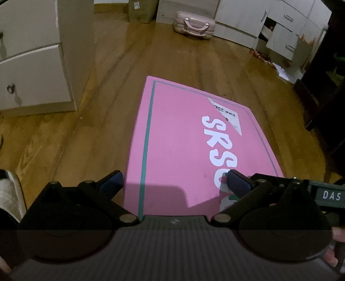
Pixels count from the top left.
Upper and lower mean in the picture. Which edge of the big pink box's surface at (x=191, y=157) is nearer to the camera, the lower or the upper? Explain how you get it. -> Normal (right, down, forward): [0.29, -0.60, -0.74]
Result: lower
